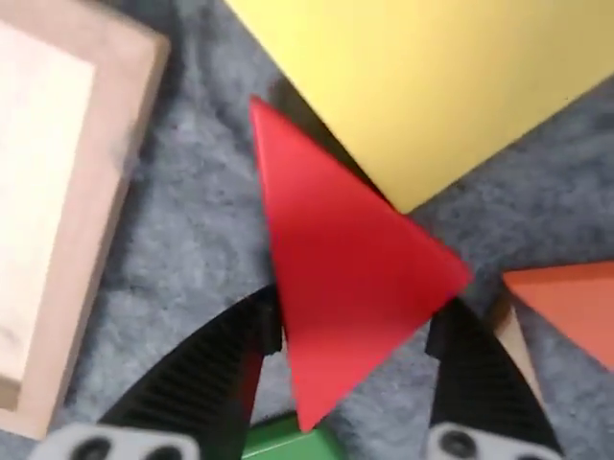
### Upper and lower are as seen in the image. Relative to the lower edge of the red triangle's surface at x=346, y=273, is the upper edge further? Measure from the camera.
no

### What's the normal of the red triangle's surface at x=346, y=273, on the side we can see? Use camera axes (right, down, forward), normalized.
[0.05, 0.48, -0.88]

